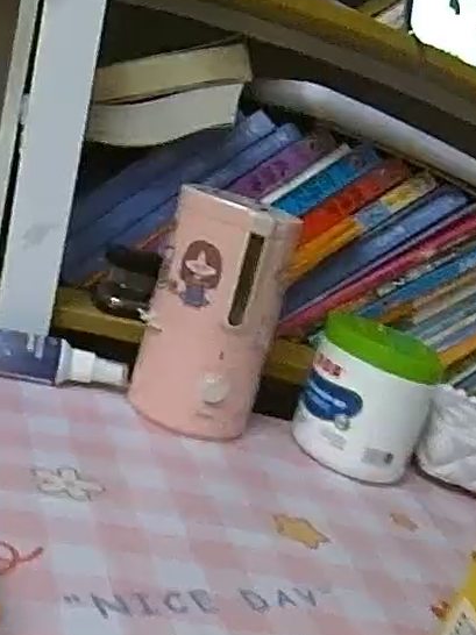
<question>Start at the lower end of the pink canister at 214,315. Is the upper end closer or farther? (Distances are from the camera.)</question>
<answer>Closer</answer>
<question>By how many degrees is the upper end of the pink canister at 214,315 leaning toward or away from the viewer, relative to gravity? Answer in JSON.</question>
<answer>{"direction": "toward", "degrees": 1}</answer>
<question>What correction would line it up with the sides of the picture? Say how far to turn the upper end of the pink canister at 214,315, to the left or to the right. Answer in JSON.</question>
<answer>{"turn": "left", "degrees": 14}</answer>
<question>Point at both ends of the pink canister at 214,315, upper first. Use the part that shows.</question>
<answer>243,197 and 183,434</answer>
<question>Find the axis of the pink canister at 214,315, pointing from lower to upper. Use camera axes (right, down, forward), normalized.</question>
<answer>[0.27, -0.93, -0.23]</answer>
